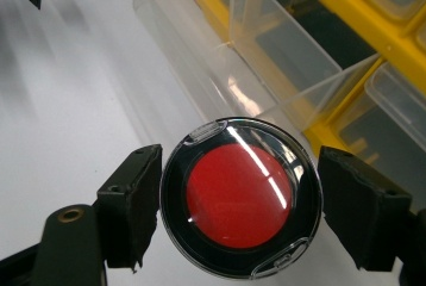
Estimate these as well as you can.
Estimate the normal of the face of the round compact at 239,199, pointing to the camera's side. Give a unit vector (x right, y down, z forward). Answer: [-0.03, -0.34, -0.94]
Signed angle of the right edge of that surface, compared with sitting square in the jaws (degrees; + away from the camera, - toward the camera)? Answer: -2
